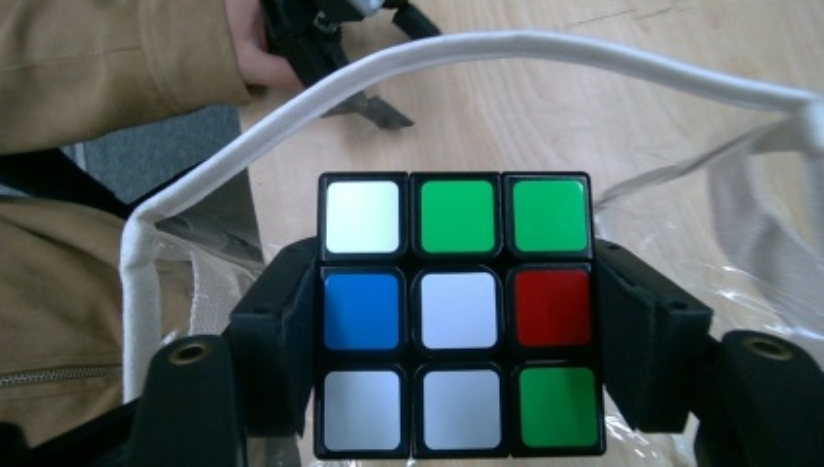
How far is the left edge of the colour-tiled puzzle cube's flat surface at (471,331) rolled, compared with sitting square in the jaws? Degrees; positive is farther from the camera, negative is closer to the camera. 1
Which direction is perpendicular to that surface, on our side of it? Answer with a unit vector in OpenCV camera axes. (0.00, -0.15, -0.99)
